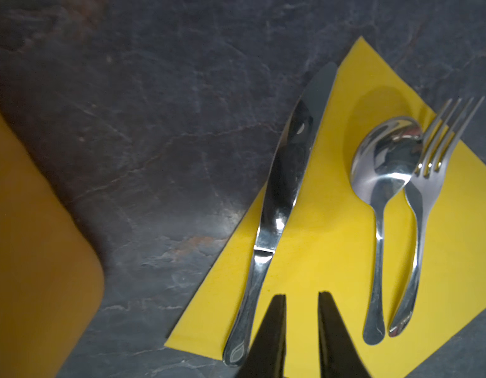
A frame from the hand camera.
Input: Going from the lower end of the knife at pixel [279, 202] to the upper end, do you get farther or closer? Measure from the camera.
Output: Closer.
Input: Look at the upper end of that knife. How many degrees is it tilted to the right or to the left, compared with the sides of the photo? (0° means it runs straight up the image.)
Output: To the right by 17 degrees.
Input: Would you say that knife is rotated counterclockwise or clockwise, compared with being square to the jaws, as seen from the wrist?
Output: Clockwise.
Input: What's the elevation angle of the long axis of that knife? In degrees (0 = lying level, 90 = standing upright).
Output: 0 degrees.
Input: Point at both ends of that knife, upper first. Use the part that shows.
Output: [324, 59] and [229, 366]
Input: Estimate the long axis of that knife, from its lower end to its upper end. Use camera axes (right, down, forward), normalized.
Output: (0.21, -0.88, -0.43)
